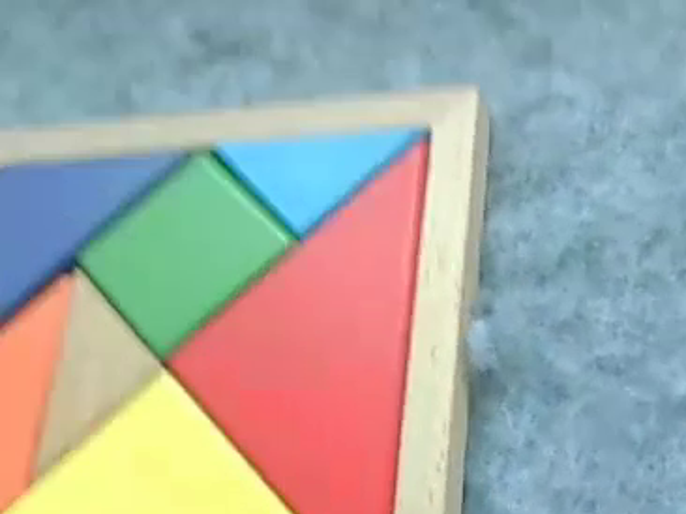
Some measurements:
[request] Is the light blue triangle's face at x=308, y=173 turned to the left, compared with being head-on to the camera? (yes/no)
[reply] Yes.
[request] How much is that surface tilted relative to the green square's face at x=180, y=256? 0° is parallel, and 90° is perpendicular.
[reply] 1 degree.
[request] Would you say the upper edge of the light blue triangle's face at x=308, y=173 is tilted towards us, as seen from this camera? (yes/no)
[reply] No.
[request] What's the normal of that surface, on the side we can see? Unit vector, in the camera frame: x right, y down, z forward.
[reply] x=-0.41, y=-0.50, z=-0.76
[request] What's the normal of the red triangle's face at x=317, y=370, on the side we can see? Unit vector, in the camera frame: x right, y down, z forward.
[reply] x=-0.39, y=-0.47, z=-0.79
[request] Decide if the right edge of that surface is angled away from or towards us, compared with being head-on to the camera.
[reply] Towards.
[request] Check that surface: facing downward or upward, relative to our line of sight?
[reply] Up.
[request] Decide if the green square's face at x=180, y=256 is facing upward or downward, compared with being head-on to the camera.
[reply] Up.
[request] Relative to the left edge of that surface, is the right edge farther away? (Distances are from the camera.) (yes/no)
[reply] No.
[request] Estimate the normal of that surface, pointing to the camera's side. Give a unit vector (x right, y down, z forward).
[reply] x=-0.41, y=-0.49, z=-0.77
